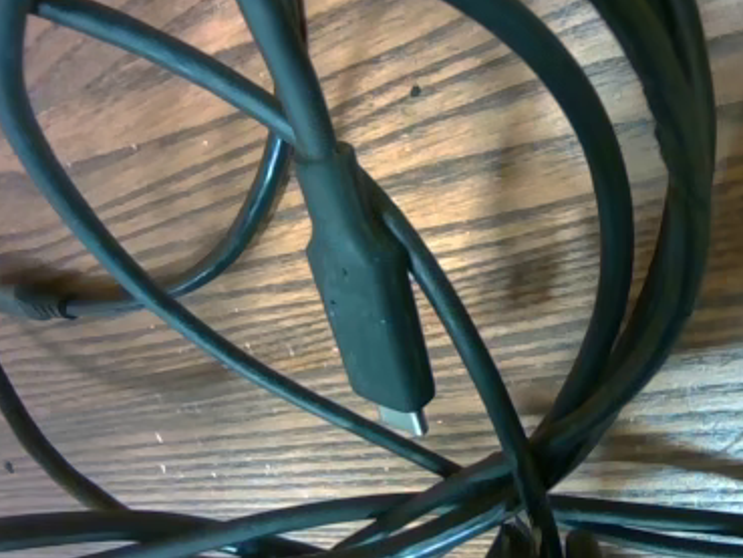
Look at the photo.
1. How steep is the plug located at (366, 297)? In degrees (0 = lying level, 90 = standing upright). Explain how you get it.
Ends: lower (415, 436); upper (315, 150)
Axis, upper to lower (right, down, forward): x=0.28, y=0.86, z=0.44
Up: x=-0.58, y=0.31, z=-0.75
Result: 13 degrees
